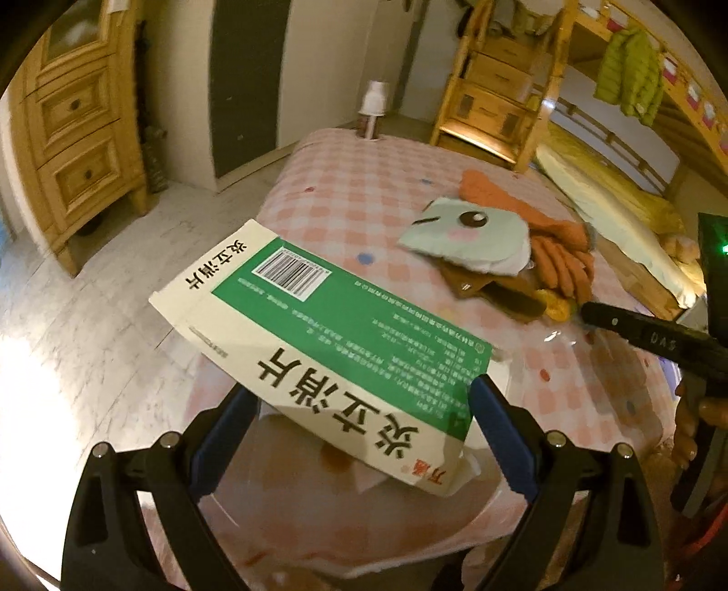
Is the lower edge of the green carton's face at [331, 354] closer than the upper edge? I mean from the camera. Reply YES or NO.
YES
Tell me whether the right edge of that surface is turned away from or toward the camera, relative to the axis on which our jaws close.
Away from the camera.
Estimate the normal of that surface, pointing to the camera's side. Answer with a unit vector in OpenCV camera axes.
x=0.20, y=-0.61, z=-0.76
